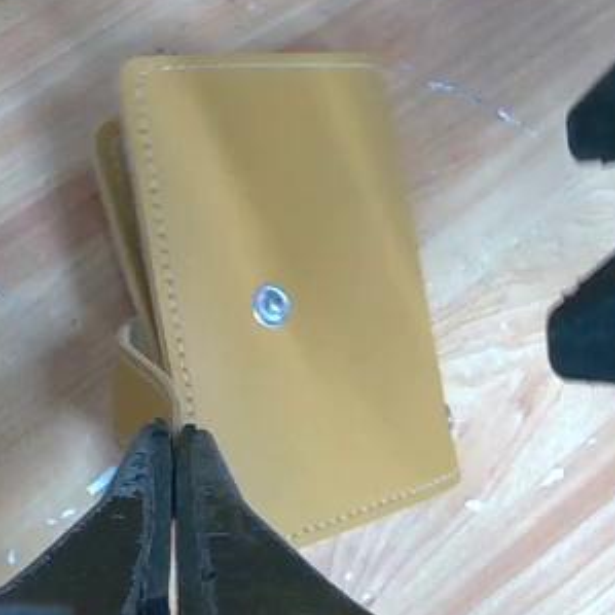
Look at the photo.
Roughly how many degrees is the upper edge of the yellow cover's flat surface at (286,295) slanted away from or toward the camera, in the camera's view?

away by 6 degrees

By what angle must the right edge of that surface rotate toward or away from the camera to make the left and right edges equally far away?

turn it toward the camera by 34 degrees

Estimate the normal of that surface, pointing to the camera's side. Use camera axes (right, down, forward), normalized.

x=0.57, y=-0.08, z=-0.82

